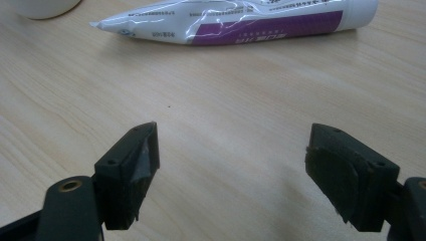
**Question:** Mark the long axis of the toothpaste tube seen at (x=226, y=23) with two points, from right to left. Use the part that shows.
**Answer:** (x=372, y=22) and (x=91, y=26)

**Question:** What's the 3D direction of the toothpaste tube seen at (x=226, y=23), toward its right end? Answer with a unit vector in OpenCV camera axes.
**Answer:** [1.00, 0.02, -0.08]

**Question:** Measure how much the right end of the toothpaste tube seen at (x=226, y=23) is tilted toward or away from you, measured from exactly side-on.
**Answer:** toward by 2 degrees

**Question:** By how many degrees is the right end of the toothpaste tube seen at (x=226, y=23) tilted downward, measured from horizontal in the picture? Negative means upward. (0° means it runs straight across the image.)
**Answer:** -1

